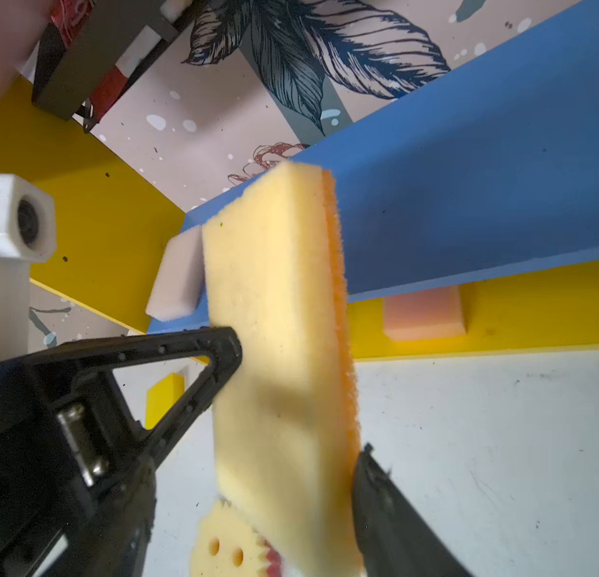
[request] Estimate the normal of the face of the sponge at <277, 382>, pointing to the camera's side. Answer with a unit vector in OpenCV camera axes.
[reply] [-0.79, 0.06, -0.62]
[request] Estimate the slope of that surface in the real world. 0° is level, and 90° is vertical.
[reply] 34°.
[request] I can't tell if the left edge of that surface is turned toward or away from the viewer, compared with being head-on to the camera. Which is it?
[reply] Away.
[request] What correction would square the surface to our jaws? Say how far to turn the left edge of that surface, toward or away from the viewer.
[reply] Turn it toward the viewer by 60°.
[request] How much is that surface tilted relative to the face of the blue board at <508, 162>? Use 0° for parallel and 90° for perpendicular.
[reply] 34°.
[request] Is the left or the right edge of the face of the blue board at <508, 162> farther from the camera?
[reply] Left.
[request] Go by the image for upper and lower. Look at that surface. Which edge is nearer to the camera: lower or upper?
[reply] Lower.
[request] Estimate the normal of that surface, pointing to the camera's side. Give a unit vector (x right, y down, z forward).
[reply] [-0.52, -0.45, -0.73]
